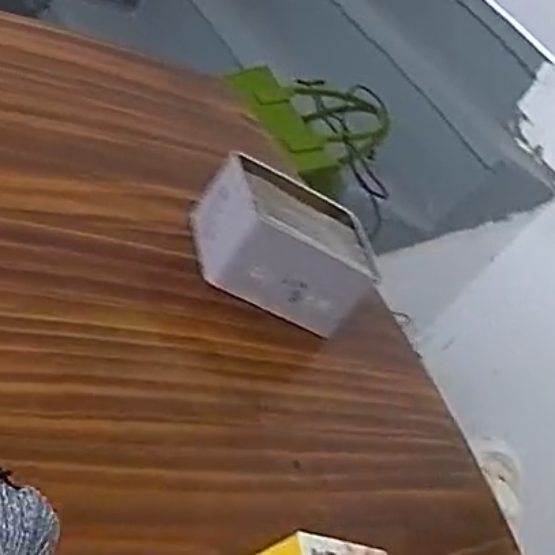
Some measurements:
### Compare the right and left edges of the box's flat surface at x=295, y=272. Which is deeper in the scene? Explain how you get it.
Normal (right, down, forward): (0.19, 0.59, -0.78)
Result: the right edge

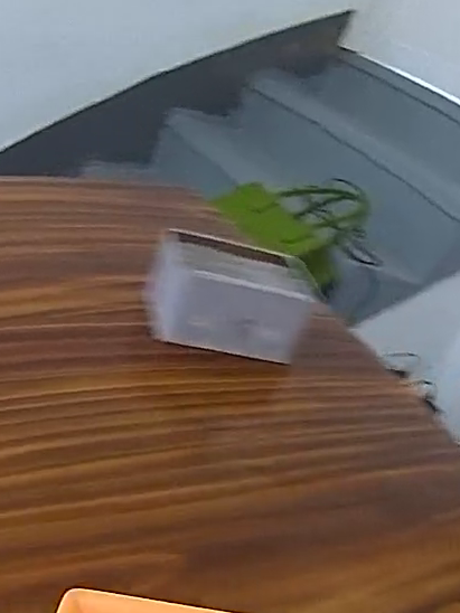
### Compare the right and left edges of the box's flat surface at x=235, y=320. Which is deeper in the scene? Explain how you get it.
Normal (right, down, forward): (0.19, 0.45, -0.87)
Result: the right edge

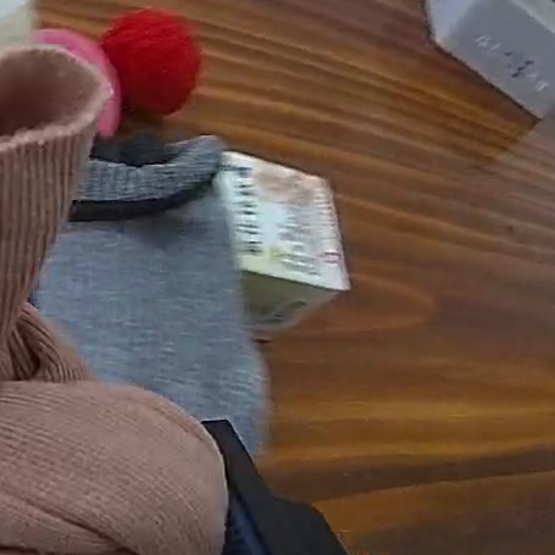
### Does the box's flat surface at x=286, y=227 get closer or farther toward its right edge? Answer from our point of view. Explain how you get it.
Normal (right, down, forward): (0.55, -0.41, -0.72)
Result: farther

